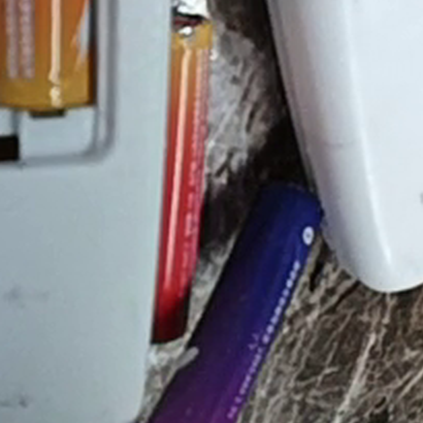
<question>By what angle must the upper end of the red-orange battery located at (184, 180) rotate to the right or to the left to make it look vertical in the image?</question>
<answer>turn it left by 5 degrees</answer>
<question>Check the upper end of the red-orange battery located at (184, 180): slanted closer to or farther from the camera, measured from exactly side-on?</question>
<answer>closer</answer>
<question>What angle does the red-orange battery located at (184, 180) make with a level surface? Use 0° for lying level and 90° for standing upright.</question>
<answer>4 degrees</answer>
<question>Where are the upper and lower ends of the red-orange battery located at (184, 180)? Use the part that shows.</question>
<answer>(194, 17) and (167, 342)</answer>
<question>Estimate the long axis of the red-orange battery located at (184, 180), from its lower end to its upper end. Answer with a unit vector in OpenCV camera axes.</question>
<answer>(0.09, -0.95, -0.30)</answer>
